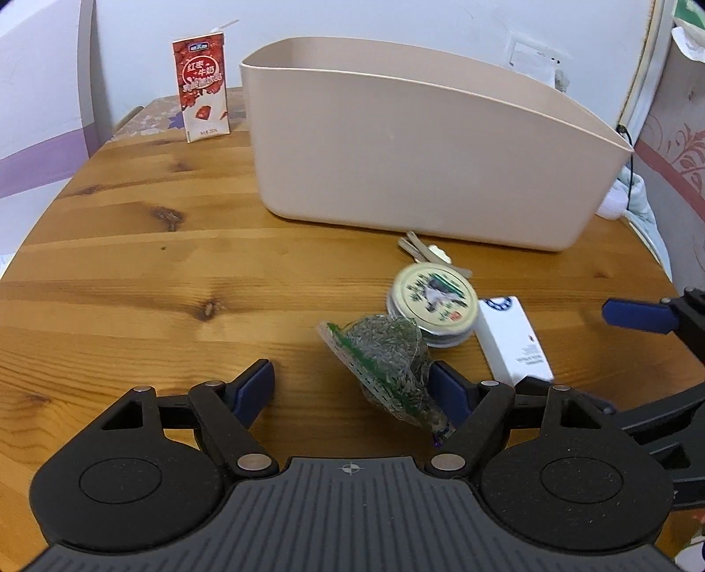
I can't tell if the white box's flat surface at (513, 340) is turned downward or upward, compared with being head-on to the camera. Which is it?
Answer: Up.
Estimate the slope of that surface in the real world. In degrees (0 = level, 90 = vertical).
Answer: 3 degrees.
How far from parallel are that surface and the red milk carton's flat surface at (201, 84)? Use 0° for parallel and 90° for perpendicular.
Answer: 89 degrees.
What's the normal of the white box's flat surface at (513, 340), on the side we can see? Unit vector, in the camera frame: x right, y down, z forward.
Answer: [0.04, -0.63, -0.77]
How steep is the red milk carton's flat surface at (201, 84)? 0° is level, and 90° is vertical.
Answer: 89 degrees.
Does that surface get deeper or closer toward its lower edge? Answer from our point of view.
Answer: Deeper.
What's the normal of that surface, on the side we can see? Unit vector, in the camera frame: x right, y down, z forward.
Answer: [0.42, 0.73, -0.55]
